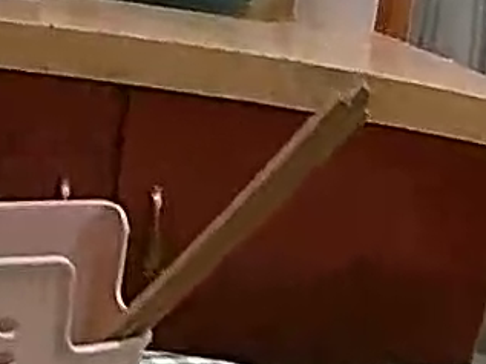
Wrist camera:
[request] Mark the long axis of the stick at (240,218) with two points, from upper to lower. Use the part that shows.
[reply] (364,88) and (110,345)
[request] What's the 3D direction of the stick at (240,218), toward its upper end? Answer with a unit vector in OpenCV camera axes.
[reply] [0.67, -0.67, -0.31]
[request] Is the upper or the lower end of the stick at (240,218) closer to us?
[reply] Upper.
